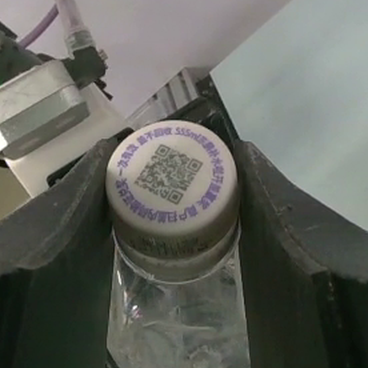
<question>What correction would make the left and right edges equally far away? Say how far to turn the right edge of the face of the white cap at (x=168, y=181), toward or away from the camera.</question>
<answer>turn it away from the camera by 2 deg</answer>
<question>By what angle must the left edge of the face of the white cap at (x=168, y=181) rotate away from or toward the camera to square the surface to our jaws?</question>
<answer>0 deg</answer>
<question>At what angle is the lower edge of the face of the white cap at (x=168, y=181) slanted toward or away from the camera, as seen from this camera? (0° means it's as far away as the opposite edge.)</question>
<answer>toward the camera by 29 deg</answer>
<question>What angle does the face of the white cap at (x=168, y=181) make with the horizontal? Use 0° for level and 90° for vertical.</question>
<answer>41 deg</answer>
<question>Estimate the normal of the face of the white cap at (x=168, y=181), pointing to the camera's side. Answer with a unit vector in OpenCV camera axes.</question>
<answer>x=-0.01, y=-0.48, z=-0.88</answer>
